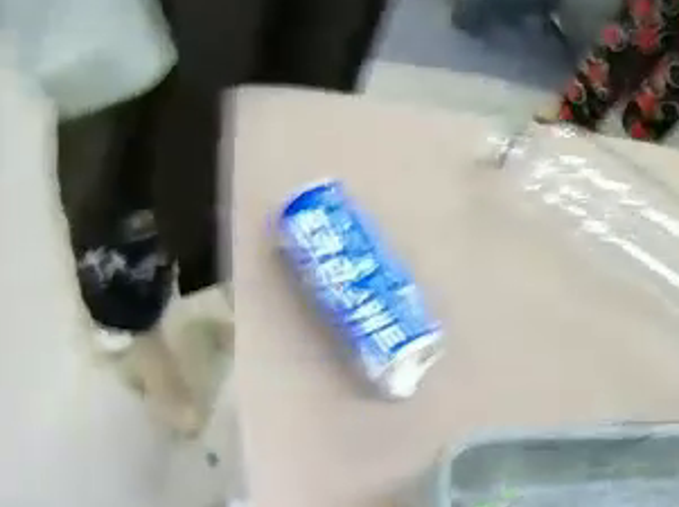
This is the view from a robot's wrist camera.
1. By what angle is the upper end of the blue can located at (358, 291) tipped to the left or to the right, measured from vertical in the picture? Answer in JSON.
{"direction": "left", "degrees": 33}
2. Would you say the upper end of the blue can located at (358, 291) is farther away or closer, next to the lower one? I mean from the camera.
farther away
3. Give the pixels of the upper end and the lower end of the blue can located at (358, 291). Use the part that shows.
(297, 192) and (422, 387)
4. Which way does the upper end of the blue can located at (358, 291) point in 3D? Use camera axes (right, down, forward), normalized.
(-0.50, -0.76, 0.41)
